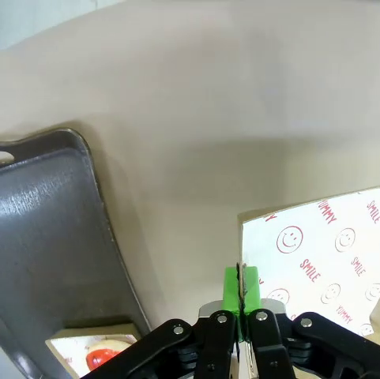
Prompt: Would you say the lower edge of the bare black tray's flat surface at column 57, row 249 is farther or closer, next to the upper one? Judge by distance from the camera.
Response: farther

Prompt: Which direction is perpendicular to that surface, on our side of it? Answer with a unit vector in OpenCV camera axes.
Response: (-0.07, 0.29, -0.96)

